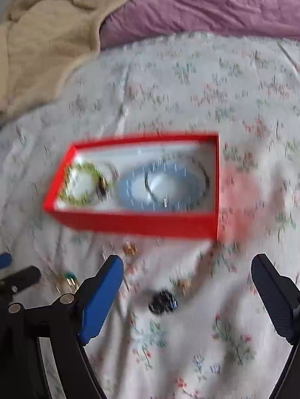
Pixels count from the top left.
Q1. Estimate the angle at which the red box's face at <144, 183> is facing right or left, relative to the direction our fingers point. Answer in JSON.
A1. {"direction": "left", "degrees": 10}

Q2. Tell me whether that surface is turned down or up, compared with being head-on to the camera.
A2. Up

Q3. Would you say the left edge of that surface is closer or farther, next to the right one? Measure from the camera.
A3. Farther

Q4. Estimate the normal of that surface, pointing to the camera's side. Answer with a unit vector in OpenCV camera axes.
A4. x=-0.30, y=-0.41, z=-0.86

